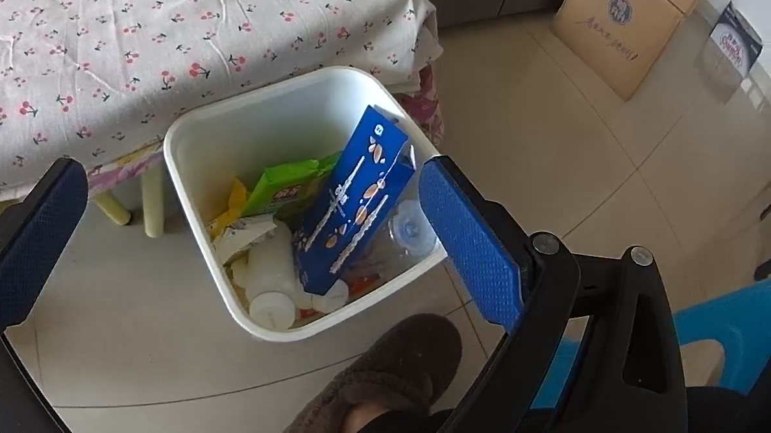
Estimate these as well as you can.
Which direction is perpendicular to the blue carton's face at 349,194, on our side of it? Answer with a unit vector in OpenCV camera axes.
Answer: [-0.75, -0.22, -0.62]
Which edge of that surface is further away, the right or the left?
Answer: the left edge
